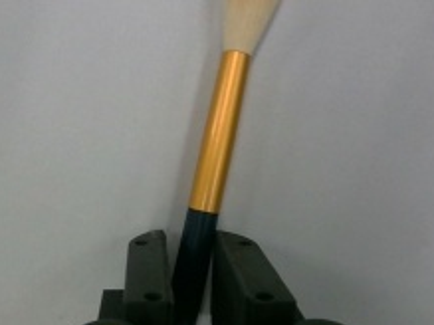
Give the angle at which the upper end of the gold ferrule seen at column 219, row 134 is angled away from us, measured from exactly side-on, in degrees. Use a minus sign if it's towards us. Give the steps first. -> Ends: upper column 237, row 51; lower column 203, row 211
Axis, lower to upper (right, down, forward): x=0.20, y=-0.98, z=0.00
Result: 4
